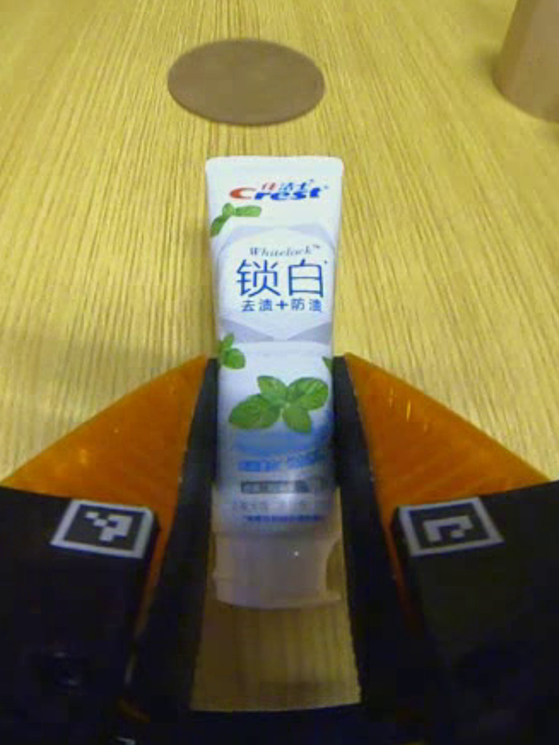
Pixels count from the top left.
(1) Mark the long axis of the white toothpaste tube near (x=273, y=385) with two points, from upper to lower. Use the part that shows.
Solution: (x=273, y=156) and (x=274, y=607)
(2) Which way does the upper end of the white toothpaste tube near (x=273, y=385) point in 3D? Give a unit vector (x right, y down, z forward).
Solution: x=0.00, y=-1.00, z=-0.01
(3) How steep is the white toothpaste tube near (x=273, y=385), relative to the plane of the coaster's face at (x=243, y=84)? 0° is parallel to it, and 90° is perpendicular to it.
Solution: 22 degrees
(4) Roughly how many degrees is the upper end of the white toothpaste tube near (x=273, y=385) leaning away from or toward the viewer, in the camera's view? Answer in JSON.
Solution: {"direction": "toward", "degrees": 3}
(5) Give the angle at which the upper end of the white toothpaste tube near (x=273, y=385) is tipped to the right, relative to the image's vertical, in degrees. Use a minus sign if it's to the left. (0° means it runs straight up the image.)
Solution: 0
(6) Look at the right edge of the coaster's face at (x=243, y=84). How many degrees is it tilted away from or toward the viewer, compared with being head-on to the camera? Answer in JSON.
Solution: {"direction": "away", "degrees": 1}
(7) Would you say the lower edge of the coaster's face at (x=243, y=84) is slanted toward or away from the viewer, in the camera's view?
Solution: Toward
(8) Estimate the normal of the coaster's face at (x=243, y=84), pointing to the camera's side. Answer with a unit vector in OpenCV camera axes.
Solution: x=0.05, y=-0.36, z=-0.93
